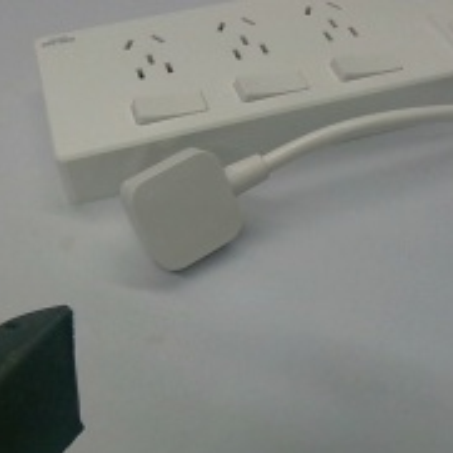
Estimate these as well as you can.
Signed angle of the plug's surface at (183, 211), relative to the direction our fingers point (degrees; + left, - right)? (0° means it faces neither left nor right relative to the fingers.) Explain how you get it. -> Normal (right, down, forward): (0.39, 0.24, -0.89)
Fingers: (0.03, -0.18, 0.98)
Result: -25
